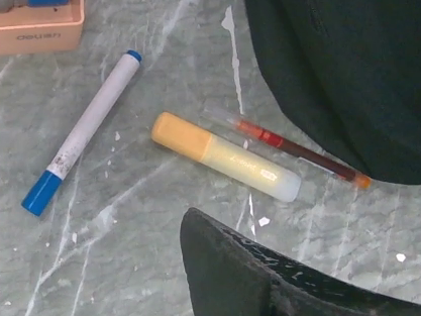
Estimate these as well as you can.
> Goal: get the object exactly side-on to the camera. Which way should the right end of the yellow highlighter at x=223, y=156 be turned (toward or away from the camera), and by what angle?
Turn it 21° toward the camera.
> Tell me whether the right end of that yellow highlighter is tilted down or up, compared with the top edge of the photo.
Down.
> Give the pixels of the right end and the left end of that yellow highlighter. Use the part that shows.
x=298, y=193 and x=154, y=123
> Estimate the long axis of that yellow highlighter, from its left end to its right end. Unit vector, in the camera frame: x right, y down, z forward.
(0.84, 0.43, 0.32)
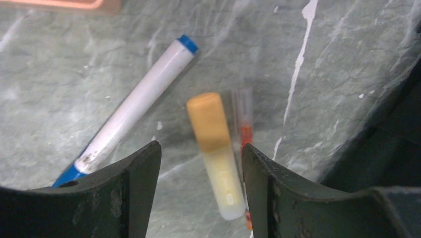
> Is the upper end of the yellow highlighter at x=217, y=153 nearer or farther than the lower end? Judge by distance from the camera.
Nearer.
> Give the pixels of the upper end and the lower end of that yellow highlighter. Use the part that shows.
x=200, y=94 and x=235, y=218
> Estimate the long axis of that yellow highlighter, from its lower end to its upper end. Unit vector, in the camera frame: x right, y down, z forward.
(-0.24, -0.87, -0.43)
